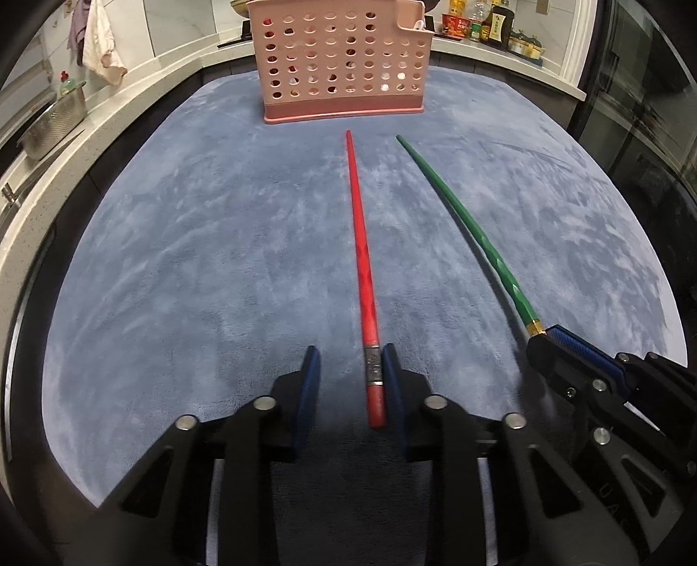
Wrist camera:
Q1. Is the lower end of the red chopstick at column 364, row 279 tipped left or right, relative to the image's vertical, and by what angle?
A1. right by 6°

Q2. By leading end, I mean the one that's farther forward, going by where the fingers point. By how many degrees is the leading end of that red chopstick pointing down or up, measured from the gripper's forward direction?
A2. up by 45°

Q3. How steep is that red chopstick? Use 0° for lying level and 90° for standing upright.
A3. 0°

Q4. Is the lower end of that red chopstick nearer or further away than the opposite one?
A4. nearer

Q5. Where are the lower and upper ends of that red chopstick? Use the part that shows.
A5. column 377, row 428 and column 348, row 130

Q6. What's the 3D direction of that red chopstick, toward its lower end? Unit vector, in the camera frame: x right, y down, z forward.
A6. [0.05, 0.87, -0.49]

